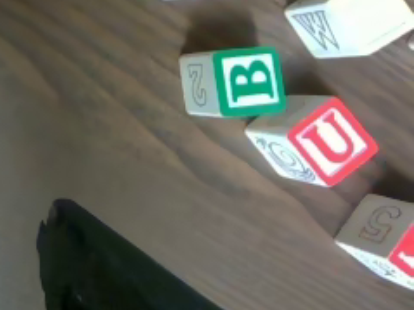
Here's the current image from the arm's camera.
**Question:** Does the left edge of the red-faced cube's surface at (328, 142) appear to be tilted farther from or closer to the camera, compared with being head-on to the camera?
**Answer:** Closer.

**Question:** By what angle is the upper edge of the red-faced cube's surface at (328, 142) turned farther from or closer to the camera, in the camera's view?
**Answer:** 4 degrees closer.

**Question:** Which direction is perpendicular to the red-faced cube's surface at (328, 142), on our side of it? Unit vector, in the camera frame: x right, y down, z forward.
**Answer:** (0.47, 0.10, -0.88)

